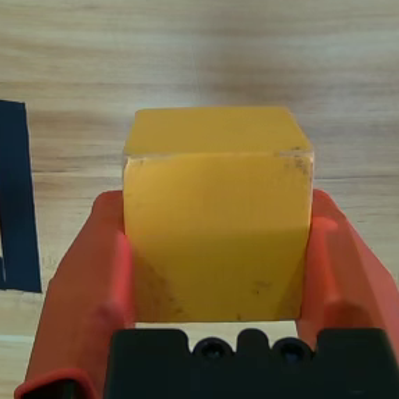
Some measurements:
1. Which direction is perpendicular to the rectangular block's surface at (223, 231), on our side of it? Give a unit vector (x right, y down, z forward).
x=0.01, y=0.40, z=-0.92
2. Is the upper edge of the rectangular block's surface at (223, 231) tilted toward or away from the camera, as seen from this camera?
toward
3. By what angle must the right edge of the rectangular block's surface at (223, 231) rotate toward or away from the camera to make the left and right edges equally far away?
turn it 3 degrees toward the camera
